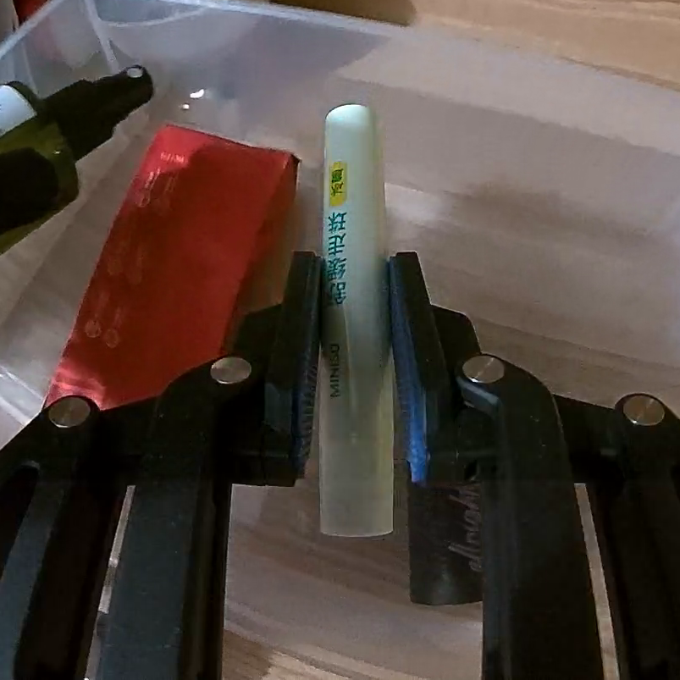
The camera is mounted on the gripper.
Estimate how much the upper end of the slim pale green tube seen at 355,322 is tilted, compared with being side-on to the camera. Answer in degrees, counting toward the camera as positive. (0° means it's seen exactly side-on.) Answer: -12
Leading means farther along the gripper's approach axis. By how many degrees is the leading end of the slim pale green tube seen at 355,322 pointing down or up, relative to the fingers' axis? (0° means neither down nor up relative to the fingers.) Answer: up by 45 deg
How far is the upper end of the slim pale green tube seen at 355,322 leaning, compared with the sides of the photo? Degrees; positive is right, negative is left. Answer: -1
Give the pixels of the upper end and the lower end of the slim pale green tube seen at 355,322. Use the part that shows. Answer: 351,103 and 358,537
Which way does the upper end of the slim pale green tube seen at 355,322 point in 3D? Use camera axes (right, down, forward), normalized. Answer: x=-0.01, y=-0.99, z=0.14
